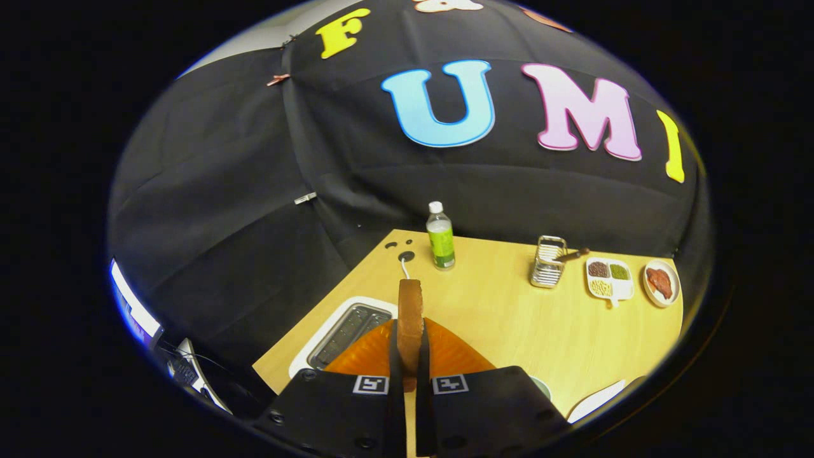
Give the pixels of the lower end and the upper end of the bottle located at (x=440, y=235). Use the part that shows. (x=445, y=270) and (x=435, y=201)
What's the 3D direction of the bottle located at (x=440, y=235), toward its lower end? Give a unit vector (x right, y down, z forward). [0.18, 0.93, 0.32]
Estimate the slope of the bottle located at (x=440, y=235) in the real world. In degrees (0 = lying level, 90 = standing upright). 78 deg
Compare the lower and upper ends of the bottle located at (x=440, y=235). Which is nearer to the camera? The upper end
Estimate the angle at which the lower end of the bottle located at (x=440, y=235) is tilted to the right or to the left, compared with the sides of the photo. To the right by 9 deg
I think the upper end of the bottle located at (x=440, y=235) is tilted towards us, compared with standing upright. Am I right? No
